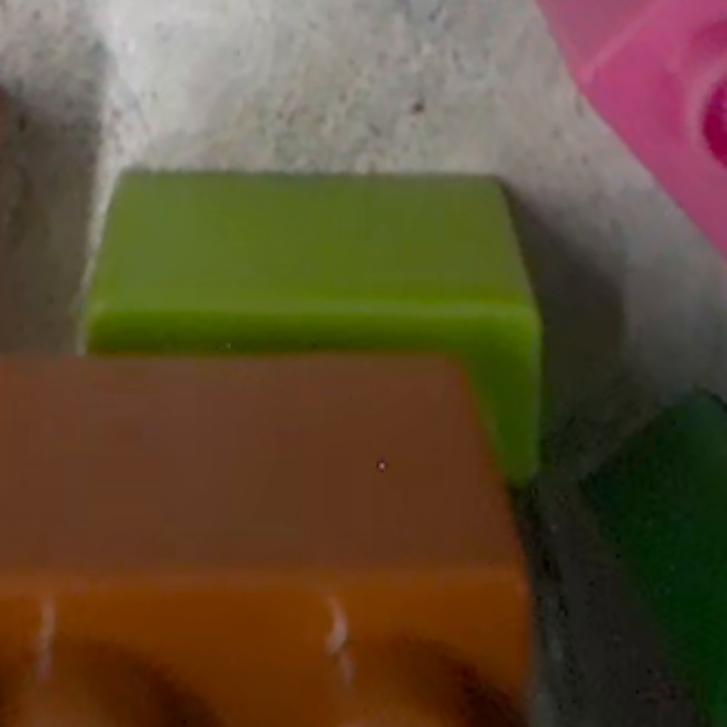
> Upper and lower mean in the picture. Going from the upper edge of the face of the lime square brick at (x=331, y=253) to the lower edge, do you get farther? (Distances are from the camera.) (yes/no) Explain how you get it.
Normal (right, down, forward): [0.05, -0.85, -0.53]
Result: No.
